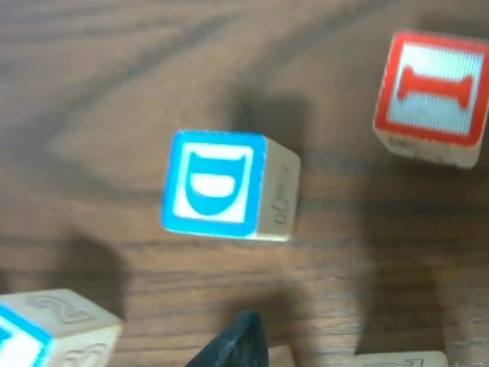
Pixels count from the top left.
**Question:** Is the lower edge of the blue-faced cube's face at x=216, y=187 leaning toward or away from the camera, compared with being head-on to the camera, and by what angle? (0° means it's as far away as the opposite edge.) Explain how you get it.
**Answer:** Normal (right, down, forward): (-0.45, -0.15, -0.88)
Result: 10° toward the camera

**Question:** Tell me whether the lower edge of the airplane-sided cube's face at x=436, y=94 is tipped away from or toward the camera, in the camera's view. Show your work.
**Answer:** Normal (right, down, forward): (-0.45, -0.14, -0.88)
Result: toward the camera

